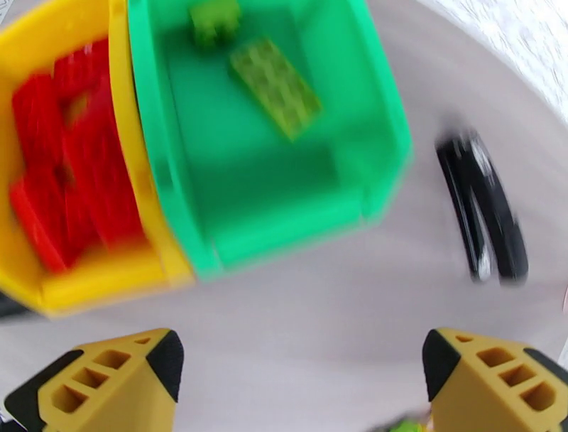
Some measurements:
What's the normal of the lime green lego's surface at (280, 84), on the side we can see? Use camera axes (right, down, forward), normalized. [0.08, 0.17, -0.98]
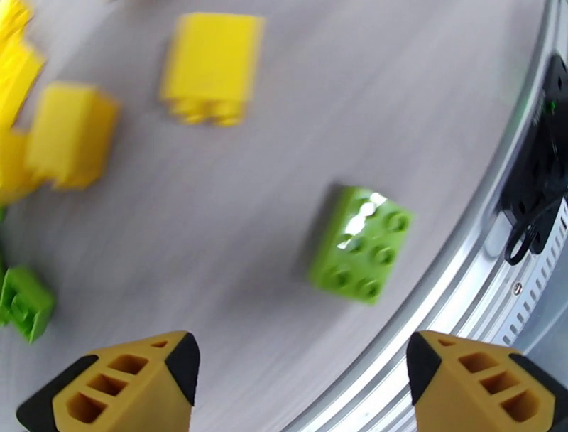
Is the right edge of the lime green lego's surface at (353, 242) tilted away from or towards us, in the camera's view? Away from us
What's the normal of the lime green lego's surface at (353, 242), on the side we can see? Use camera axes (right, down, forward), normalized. [0.13, 0.06, -0.99]
